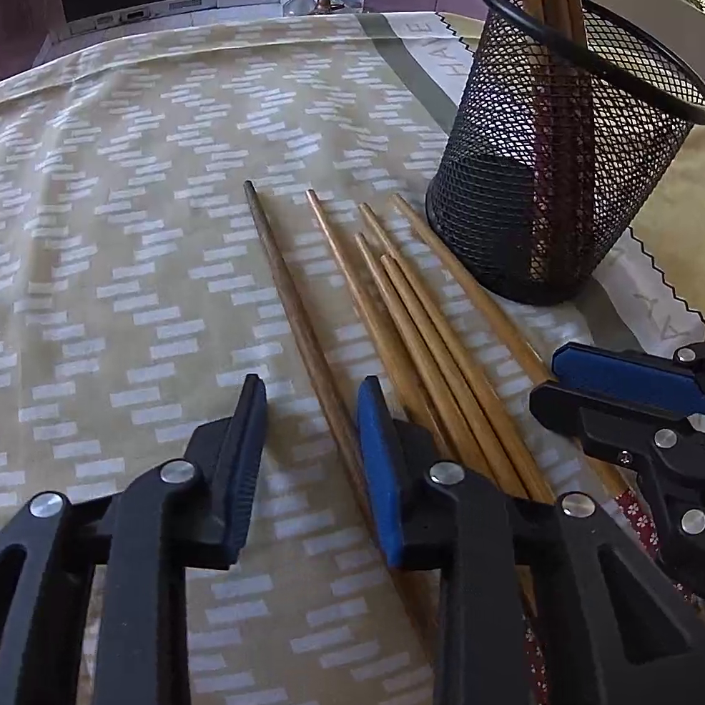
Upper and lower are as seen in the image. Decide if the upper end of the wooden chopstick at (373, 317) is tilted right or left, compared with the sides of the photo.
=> Left.
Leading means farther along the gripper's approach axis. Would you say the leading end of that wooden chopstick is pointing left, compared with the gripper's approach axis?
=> Yes.
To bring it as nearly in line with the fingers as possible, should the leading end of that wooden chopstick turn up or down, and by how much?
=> Turn it down by 40°.
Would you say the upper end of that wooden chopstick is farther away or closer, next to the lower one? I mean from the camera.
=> Farther away.
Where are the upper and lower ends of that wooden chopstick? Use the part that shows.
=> (306, 190) and (437, 444)
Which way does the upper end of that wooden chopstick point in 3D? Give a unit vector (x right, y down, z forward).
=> [-0.40, -0.84, 0.36]
